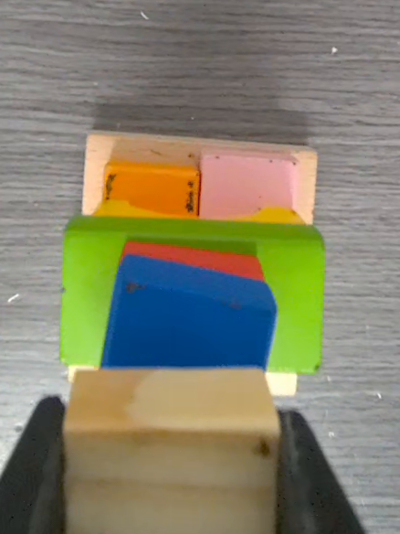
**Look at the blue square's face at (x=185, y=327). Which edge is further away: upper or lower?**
lower

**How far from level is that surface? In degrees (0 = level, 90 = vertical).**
7 degrees

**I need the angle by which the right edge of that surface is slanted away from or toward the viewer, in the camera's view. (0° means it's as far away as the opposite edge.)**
0 degrees

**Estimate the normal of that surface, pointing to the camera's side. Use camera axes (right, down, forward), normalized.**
(0.02, 0.17, -0.98)

